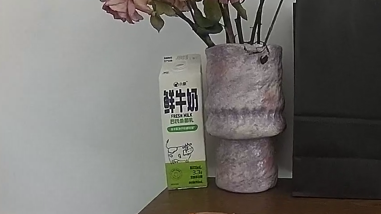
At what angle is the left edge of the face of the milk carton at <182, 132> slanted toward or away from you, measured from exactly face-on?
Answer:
7° away
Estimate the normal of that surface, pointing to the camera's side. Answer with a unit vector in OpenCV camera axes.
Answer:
[-0.09, 0.06, -0.99]
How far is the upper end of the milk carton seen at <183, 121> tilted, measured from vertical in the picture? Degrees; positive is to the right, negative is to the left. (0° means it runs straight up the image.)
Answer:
-3
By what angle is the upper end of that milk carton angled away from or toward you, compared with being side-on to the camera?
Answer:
6° toward
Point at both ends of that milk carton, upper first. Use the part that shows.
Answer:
<181, 54> and <187, 188>
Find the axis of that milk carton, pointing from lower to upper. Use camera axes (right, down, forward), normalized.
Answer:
[-0.05, -1.00, -0.05]
